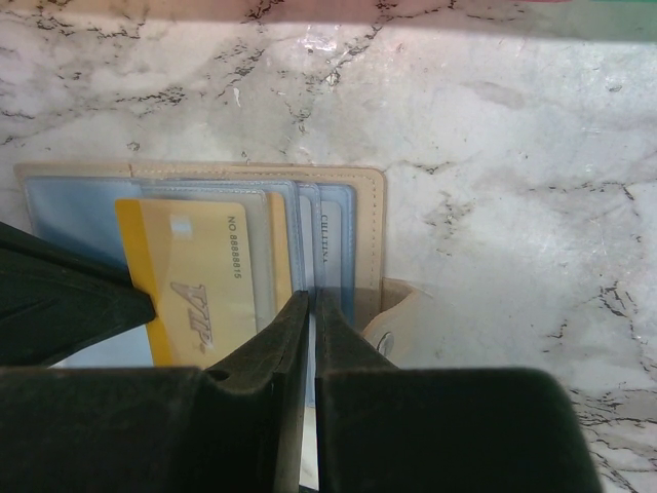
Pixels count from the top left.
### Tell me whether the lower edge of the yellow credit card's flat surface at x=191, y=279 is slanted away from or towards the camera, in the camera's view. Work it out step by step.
Normal (right, down, forward): (-0.20, 0.32, -0.93)
Result: Away.

